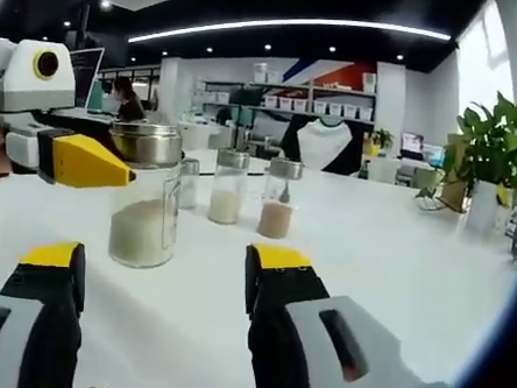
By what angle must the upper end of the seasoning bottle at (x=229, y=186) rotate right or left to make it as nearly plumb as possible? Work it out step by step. Ends: upper (x=236, y=149); lower (x=221, y=223)
Axis, lower to upper (right, down, forward): x=0.20, y=-0.94, z=-0.28
Up: x=0.18, y=-0.94, z=-0.28
Result: Turn it 1 deg left
